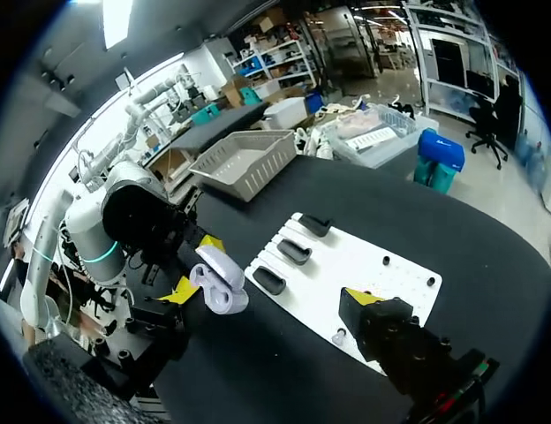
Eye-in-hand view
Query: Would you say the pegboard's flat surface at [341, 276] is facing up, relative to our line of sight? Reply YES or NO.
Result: YES
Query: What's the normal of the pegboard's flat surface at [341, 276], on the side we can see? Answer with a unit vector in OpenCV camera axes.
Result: [-0.37, -0.64, -0.67]
